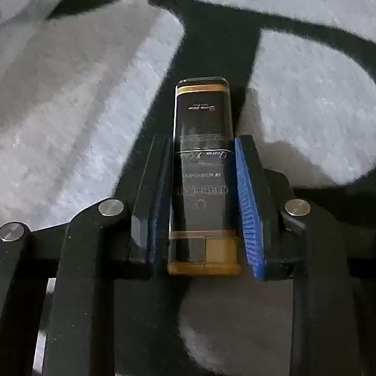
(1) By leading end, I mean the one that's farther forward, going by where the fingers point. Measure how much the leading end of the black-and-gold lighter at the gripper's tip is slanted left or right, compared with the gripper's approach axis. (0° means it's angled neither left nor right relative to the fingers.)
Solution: right by 1°
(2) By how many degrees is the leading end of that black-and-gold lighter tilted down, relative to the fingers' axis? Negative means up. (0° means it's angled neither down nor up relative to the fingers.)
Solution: -36
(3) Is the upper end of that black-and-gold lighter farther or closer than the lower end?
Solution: farther
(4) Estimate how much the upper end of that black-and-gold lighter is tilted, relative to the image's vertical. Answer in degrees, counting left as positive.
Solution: 0
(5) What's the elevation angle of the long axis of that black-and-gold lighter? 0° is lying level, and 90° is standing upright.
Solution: 0°
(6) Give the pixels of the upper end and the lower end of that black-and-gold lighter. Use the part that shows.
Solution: (204, 77) and (203, 275)
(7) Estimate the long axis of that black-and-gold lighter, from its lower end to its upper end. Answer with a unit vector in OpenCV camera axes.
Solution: [0.03, -0.95, 0.30]
